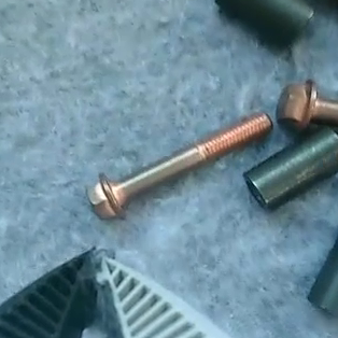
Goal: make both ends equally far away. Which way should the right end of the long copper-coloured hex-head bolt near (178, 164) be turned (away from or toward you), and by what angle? turn it 7° toward me
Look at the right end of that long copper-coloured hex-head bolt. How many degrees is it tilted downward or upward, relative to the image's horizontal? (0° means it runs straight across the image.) 25° upward
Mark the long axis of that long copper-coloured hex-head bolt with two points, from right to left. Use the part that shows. (271, 120) and (91, 205)
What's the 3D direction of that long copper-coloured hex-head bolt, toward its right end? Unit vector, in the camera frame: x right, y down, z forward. [0.90, -0.42, 0.10]
